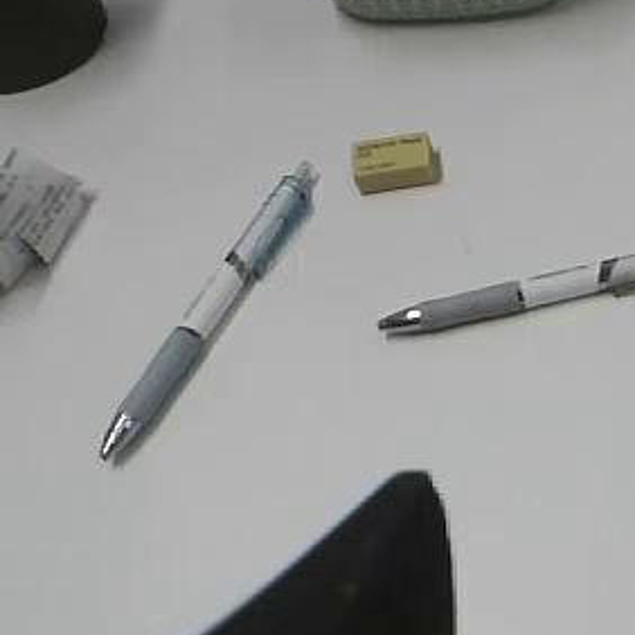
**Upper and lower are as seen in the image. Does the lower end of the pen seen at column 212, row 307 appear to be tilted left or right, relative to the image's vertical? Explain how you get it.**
Ends: lower column 103, row 458; upper column 314, row 166
Result: Left.

